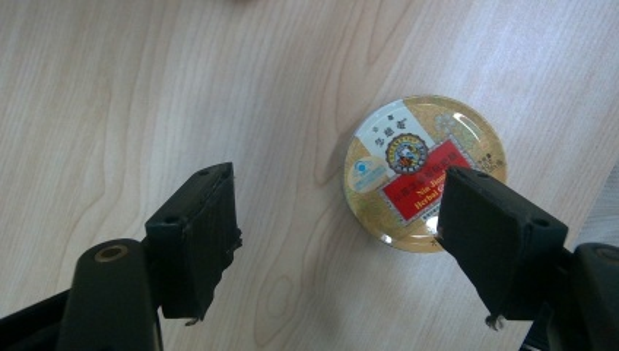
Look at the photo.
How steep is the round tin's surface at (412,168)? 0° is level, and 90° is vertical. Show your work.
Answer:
Normal (right, down, forward): x=-0.13, y=0.06, z=-0.99
Up: x=-0.14, y=0.07, z=-0.99
Result: 1 degree
